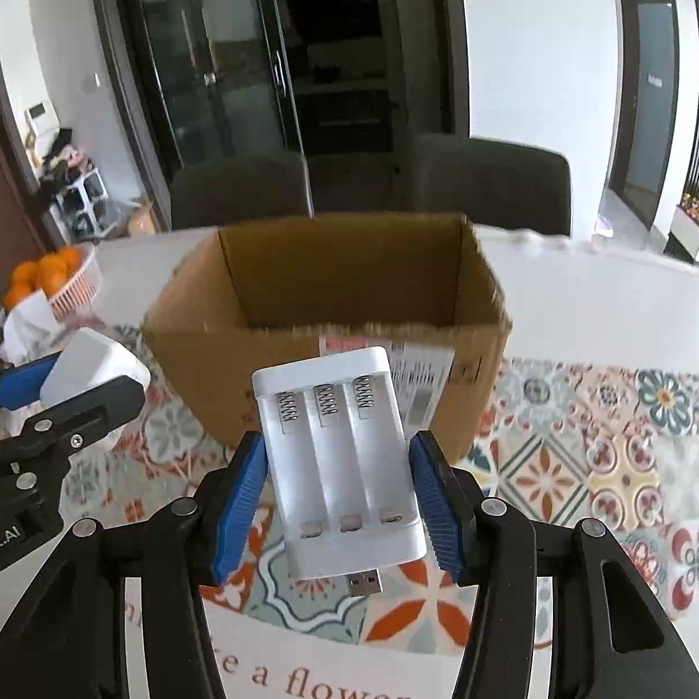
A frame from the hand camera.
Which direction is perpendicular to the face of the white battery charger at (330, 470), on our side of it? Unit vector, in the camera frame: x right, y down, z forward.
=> x=0.02, y=-0.35, z=-0.94
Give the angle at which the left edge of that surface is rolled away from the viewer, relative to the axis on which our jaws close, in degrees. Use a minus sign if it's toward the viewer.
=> 1
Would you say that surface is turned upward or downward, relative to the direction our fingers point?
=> upward
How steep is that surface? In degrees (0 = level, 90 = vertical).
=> 24°
